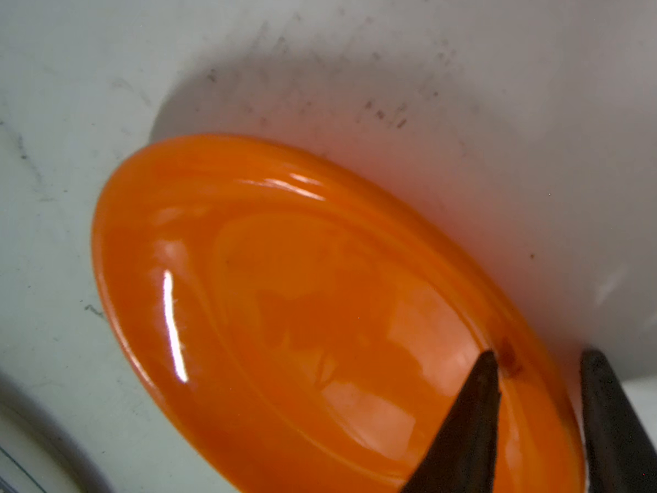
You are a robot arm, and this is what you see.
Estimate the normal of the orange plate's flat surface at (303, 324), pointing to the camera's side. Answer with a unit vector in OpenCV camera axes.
[-0.62, 0.52, -0.60]
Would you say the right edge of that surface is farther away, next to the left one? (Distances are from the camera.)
no
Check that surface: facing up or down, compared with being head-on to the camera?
down
